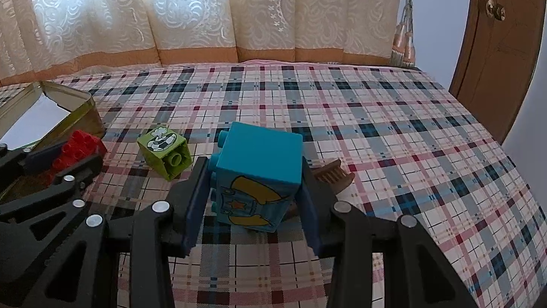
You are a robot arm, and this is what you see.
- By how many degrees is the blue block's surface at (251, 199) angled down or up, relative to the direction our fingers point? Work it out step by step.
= Normal (right, down, forward): (-0.12, 0.74, -0.66)
Fingers: (-0.10, -0.46, 0.88)
Result: down by 22 degrees
